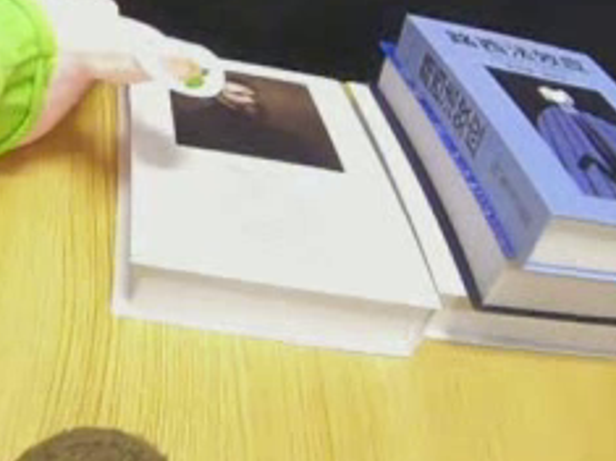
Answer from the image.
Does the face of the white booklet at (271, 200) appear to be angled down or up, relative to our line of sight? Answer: up
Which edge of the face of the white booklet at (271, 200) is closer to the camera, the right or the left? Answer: the left edge
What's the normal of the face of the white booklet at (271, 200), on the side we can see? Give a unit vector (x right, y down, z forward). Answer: x=0.32, y=-0.76, z=-0.57
